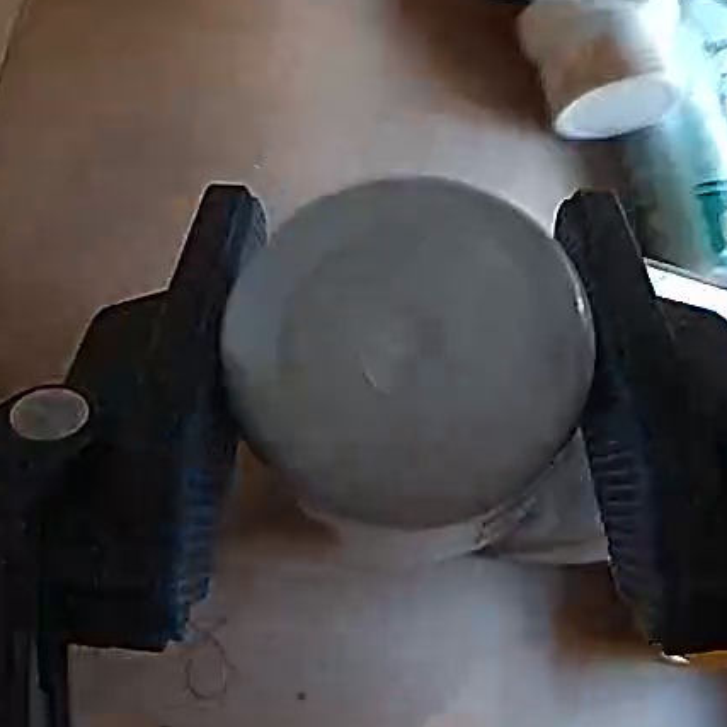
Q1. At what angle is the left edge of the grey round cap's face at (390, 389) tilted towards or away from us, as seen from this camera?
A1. 0 degrees.

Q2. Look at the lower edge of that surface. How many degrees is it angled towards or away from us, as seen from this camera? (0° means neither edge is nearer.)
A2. 2 degrees away from us.

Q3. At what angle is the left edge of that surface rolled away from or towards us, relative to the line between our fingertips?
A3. 1 degree away from us.

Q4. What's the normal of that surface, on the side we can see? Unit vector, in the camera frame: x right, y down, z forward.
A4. x=-0.03, y=0.02, z=-1.00

